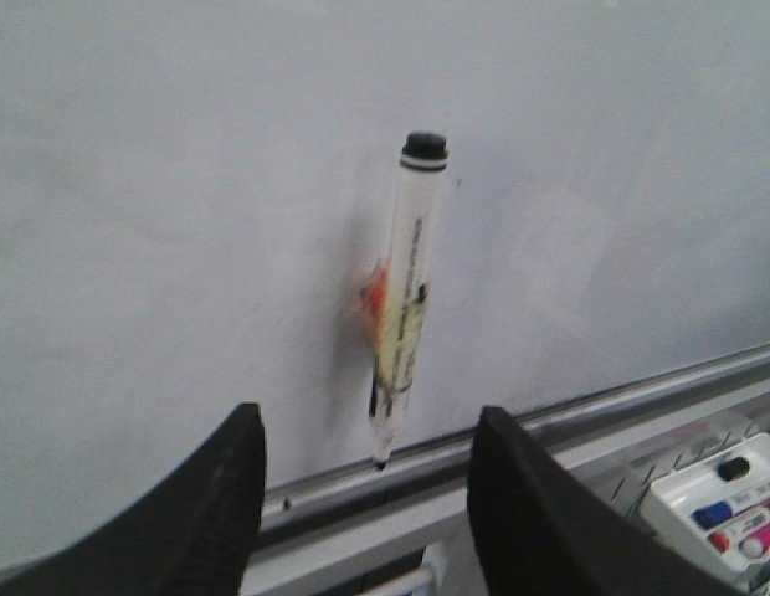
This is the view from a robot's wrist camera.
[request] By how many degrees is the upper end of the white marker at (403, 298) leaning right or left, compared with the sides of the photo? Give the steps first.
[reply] Ends: upper (426, 132); lower (380, 468)
Result: 8° right
